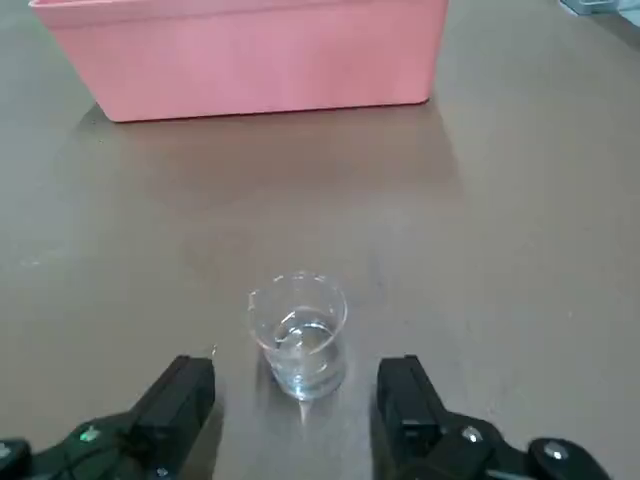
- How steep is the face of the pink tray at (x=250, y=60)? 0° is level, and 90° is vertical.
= 85°
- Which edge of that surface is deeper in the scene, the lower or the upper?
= lower
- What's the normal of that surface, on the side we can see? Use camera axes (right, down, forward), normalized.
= [-0.04, 0.79, -0.61]
